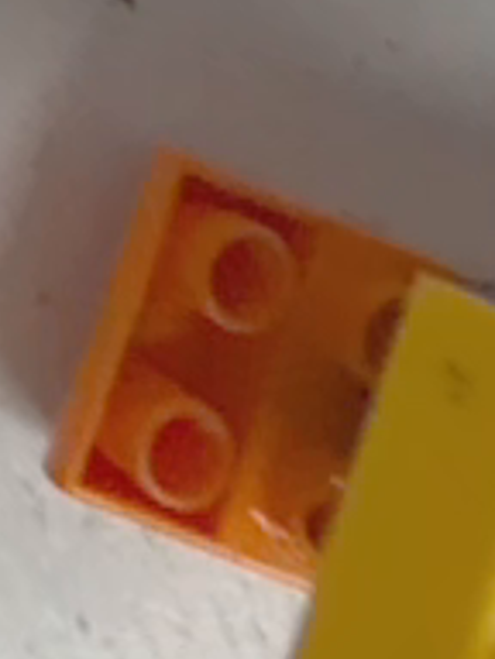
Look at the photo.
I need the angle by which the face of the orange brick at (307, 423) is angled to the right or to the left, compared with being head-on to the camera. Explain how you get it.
Normal (right, down, forward): [0.25, 0.15, -0.96]
Result: To the right by 16 degrees
